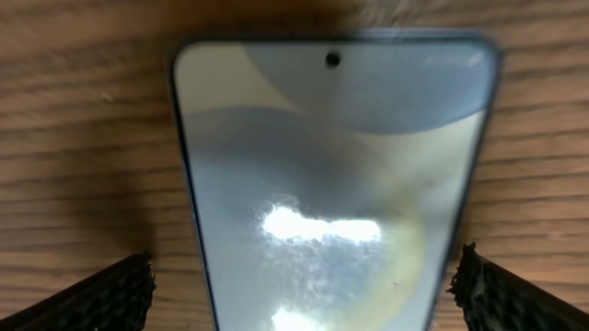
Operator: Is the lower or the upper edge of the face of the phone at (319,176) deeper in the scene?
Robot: Lower
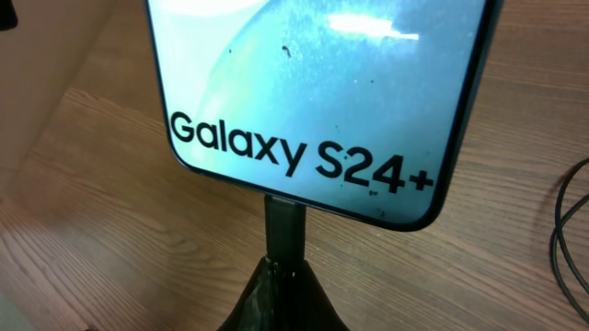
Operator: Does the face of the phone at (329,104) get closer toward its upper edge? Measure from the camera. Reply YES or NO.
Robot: YES
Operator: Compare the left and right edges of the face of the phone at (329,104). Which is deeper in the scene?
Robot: Left
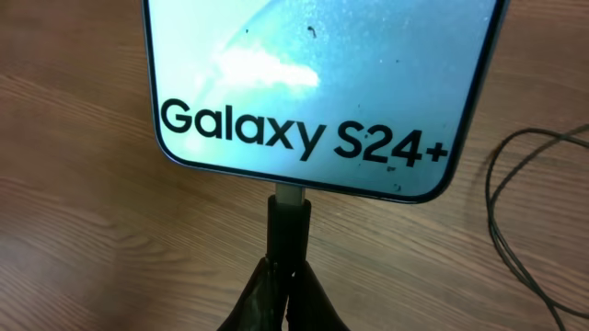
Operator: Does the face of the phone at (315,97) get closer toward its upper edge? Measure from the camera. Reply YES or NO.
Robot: YES
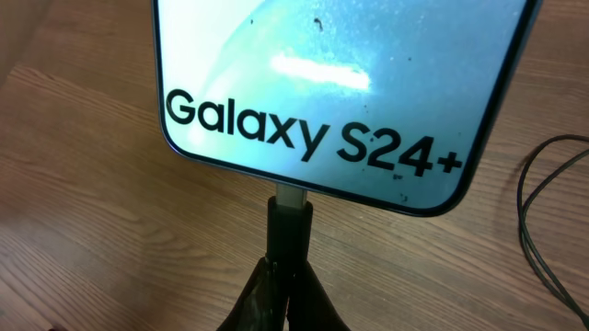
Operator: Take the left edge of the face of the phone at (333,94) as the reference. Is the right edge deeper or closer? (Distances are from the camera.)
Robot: Closer
